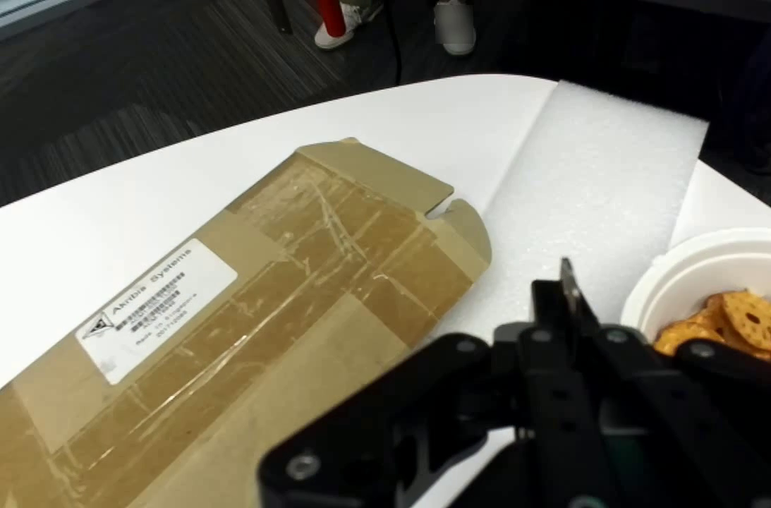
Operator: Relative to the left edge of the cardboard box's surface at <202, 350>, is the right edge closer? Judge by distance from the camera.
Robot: Yes
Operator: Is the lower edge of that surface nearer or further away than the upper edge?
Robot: Nearer
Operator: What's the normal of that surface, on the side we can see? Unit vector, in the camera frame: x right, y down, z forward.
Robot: x=-0.29, y=-0.59, z=-0.75
